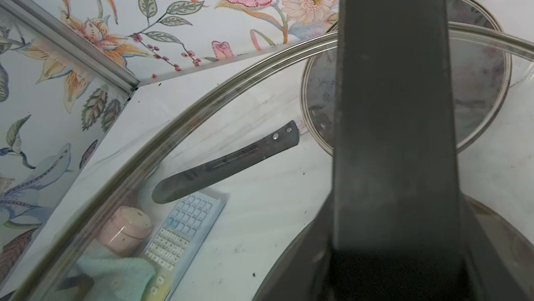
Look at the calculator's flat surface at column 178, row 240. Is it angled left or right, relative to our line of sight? left
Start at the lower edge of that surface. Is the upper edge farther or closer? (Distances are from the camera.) farther
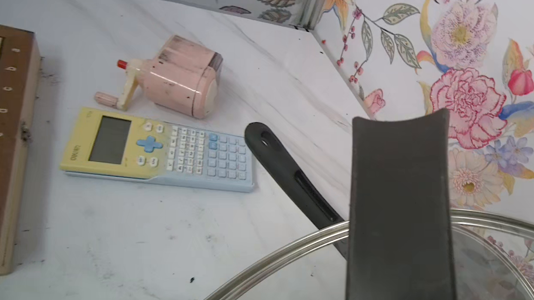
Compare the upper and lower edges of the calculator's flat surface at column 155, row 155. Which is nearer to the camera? lower
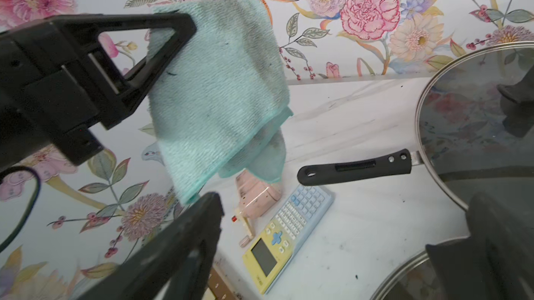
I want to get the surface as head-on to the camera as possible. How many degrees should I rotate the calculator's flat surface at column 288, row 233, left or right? turn it 34° right
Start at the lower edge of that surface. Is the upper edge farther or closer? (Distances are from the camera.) farther
